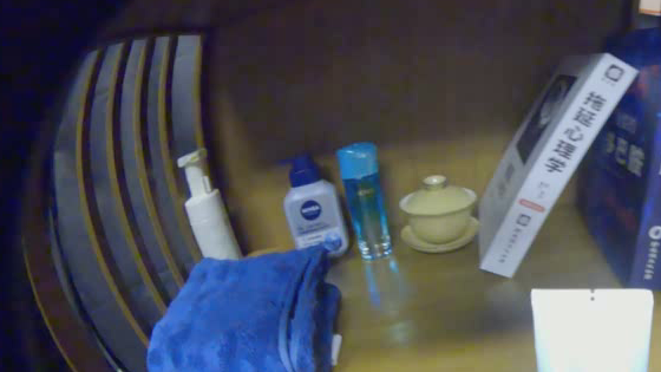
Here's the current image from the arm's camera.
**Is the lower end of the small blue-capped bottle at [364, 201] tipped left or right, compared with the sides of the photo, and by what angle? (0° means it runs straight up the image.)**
right by 12°

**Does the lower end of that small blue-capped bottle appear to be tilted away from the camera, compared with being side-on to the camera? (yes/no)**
yes

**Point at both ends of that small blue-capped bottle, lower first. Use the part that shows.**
[378, 258] and [354, 143]

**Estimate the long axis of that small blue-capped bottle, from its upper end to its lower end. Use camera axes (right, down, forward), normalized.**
x=0.23, y=0.92, z=0.30

